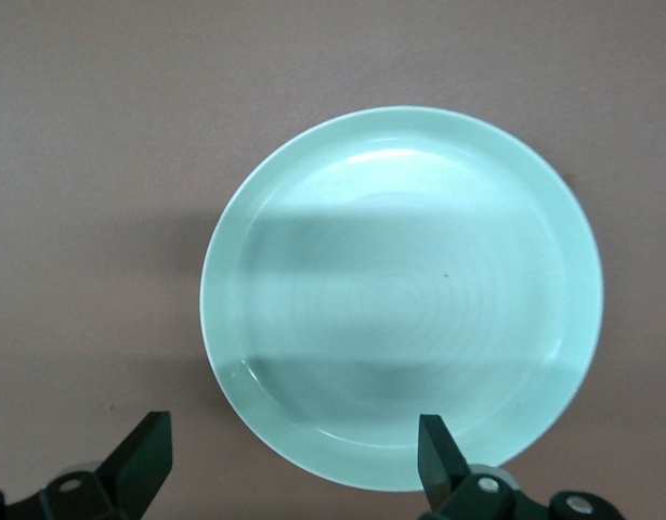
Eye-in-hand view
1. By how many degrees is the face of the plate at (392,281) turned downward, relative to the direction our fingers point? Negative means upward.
5
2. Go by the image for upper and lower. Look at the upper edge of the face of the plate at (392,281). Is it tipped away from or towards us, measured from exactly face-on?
towards us
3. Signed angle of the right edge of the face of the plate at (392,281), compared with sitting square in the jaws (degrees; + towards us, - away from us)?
3
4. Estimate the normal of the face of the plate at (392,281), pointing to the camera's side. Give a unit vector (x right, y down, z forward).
(-0.02, 0.16, -0.99)
